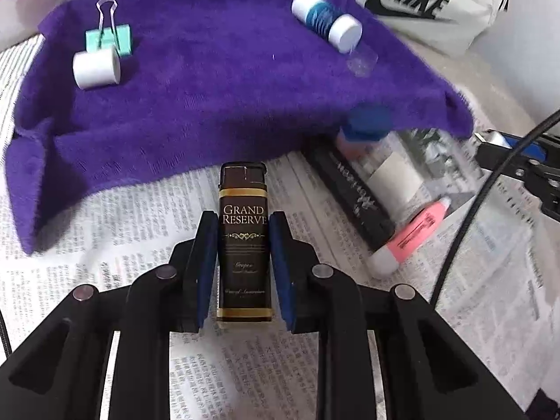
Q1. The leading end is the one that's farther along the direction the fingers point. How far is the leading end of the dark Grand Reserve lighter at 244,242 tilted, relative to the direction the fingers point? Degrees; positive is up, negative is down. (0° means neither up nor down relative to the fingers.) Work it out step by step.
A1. Ends: upper 242,161; lower 247,322
Axis, lower to upper (right, down, forward): x=-0.09, y=-0.93, z=0.36
Fingers: x=-0.14, y=-0.46, z=0.88
Result: 41

